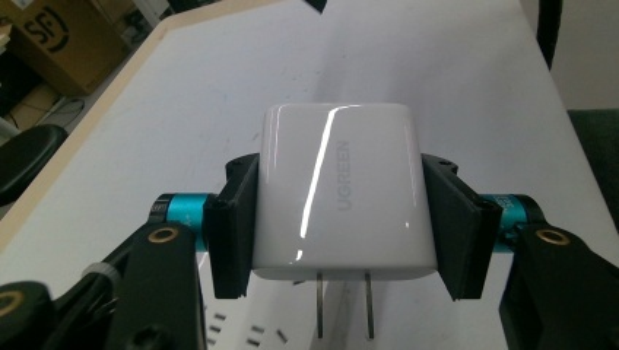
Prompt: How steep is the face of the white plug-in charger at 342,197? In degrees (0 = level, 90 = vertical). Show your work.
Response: Normal (right, down, forward): [-0.04, -0.36, -0.93]
Up: [-0.30, -0.58, -0.76]
Result: 22 degrees

